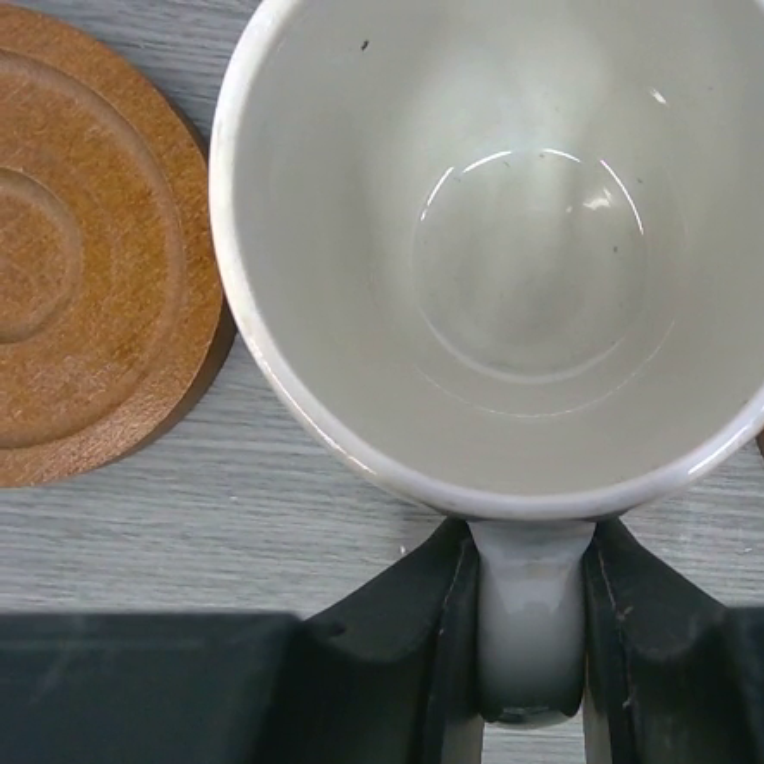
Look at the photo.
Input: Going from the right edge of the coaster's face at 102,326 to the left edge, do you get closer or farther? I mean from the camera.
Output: farther
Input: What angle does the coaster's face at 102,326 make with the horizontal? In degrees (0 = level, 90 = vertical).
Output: 6°
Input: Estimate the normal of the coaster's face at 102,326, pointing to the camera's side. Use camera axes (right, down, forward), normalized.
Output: x=-0.23, y=-0.02, z=-0.97
